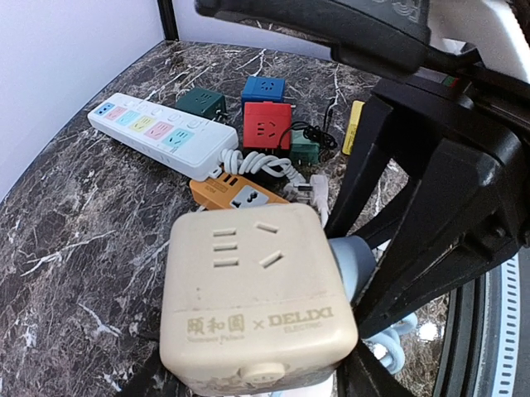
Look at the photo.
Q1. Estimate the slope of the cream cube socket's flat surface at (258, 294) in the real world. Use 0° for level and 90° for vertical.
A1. 13 deg.

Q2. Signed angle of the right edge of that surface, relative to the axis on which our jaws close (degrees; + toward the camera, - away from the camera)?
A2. -1

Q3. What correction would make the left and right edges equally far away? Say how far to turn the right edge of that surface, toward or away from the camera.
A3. 0 deg.

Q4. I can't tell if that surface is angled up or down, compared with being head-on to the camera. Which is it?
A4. Up.

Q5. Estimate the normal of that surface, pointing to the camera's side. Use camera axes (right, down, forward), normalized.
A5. (0.01, -0.73, -0.68)

